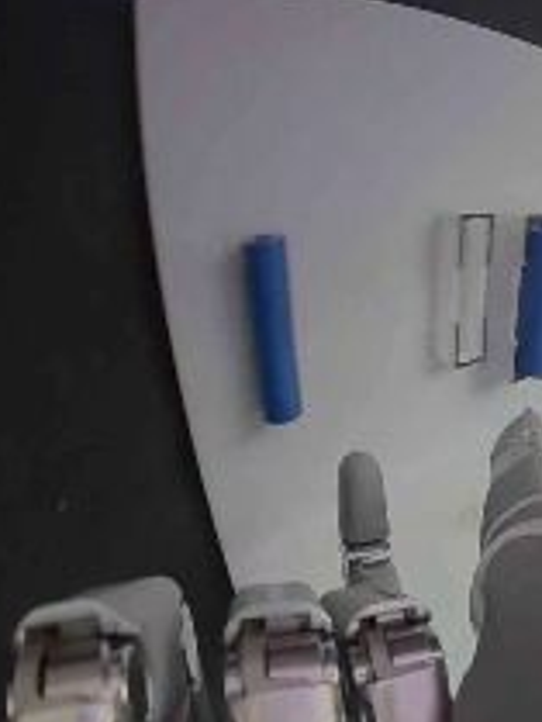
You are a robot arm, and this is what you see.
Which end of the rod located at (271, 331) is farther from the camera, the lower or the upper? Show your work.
Ends: upper (262, 235); lower (283, 424)
Axis, lower to upper (right, down, forward): (-0.15, -0.93, -0.34)
Result: lower
